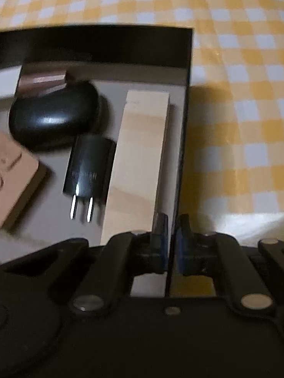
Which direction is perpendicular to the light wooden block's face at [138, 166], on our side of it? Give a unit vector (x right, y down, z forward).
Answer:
[-0.12, -0.23, -0.97]
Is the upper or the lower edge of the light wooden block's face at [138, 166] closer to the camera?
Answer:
The lower edge.
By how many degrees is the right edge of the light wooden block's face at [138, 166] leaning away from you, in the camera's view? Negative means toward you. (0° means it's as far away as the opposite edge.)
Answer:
-8
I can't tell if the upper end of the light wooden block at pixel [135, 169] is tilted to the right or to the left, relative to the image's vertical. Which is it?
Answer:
To the right.
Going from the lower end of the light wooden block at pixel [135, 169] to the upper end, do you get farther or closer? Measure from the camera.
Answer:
Farther.
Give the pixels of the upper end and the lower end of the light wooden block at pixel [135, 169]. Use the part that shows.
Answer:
[149, 89] and [123, 248]
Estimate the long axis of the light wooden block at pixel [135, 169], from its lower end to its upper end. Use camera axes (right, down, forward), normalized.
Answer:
[0.15, -0.97, 0.21]
